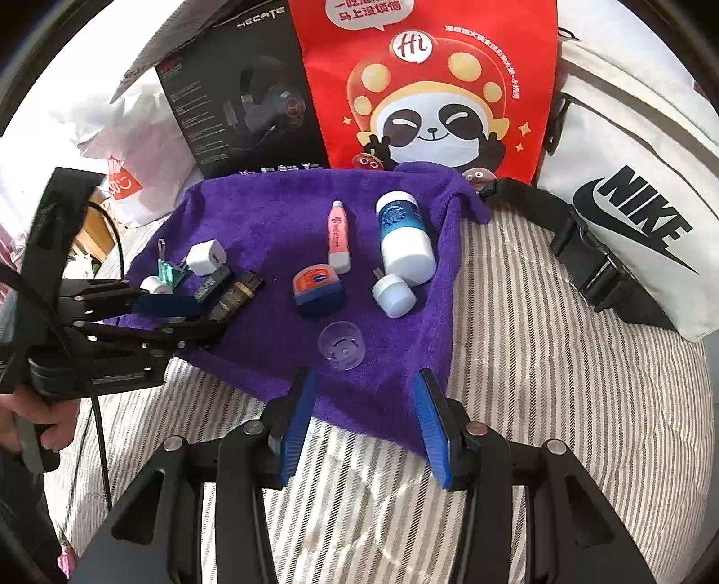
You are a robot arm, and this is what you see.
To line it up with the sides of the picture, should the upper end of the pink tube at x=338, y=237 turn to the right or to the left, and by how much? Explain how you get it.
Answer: Ends: upper x=337, y=200; lower x=339, y=274
Result: Turn it 2 degrees right
